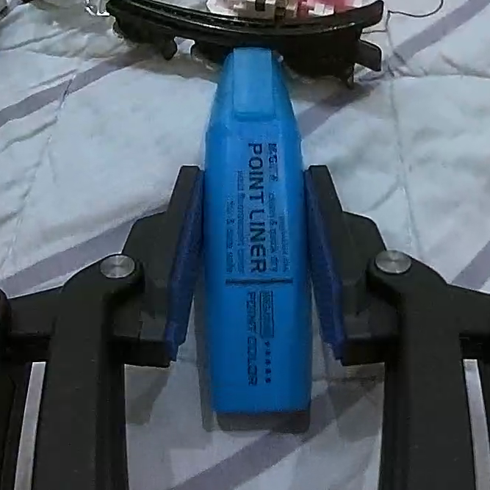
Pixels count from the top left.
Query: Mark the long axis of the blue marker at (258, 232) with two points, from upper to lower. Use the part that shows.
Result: (246, 48) and (270, 412)
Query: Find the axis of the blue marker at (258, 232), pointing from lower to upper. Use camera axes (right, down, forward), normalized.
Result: (-0.05, -0.96, 0.29)
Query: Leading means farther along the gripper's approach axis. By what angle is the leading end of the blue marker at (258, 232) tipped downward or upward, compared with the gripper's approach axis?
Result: 36° up
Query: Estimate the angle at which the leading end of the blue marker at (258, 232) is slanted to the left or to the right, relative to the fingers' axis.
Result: 4° left
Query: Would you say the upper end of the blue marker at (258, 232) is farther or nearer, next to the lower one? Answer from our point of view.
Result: Farther
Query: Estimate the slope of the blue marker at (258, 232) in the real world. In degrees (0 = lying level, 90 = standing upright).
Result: 4°
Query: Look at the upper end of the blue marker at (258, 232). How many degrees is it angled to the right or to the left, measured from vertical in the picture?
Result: 4° left
